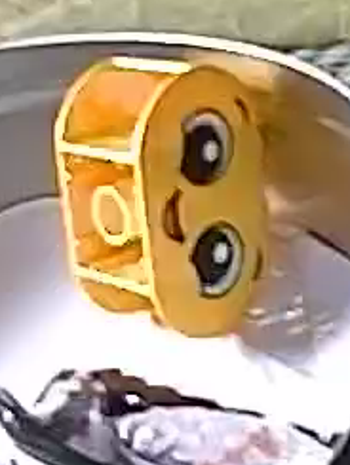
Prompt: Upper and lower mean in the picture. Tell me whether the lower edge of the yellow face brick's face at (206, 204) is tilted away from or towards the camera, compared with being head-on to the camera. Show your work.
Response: Normal (right, down, forward): [0.61, 0.14, -0.78]
Result: away

